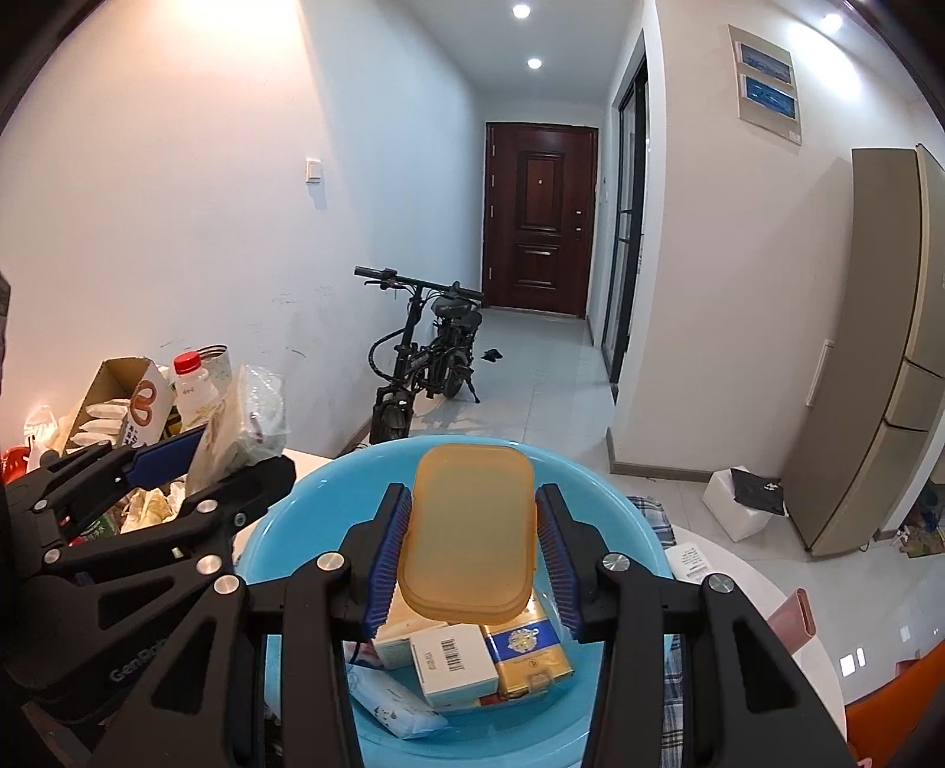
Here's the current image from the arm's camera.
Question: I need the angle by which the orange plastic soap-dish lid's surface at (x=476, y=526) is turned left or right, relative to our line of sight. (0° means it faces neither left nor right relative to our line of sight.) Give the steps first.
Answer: Normal (right, down, forward): (-0.05, -0.63, -0.78)
Result: left by 3°

